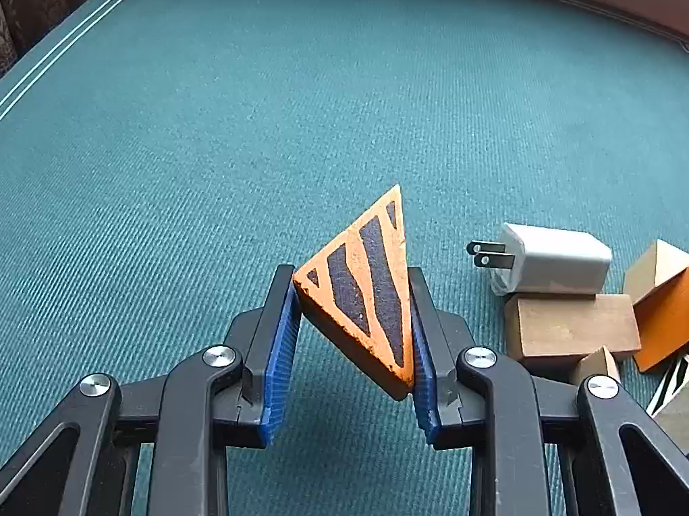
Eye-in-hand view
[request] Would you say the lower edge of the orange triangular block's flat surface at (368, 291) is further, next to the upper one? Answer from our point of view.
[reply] no
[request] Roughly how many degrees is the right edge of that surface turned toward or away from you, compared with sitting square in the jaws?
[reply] 1° away
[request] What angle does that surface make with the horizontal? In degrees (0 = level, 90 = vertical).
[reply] 3°
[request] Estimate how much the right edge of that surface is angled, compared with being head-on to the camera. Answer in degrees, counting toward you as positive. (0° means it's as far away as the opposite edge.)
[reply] -5
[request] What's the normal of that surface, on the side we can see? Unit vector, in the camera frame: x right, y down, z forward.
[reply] x=0.03, y=-0.46, z=-0.89
